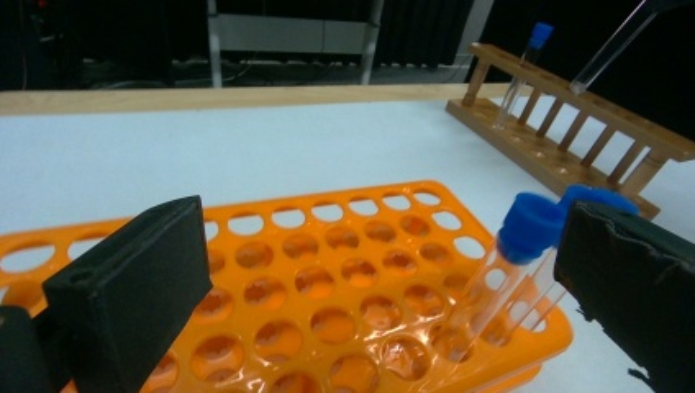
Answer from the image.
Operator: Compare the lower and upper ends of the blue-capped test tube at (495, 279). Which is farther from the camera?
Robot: the lower end
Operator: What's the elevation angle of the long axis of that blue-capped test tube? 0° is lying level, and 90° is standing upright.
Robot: 88°
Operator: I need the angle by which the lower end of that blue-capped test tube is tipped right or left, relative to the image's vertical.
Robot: 35° left
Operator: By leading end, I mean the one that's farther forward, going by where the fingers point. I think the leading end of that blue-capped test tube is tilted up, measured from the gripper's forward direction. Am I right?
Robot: no
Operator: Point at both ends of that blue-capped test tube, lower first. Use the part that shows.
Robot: (441, 355) and (550, 201)
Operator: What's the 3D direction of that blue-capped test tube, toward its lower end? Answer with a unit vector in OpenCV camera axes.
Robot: x=-0.15, y=0.75, z=0.65
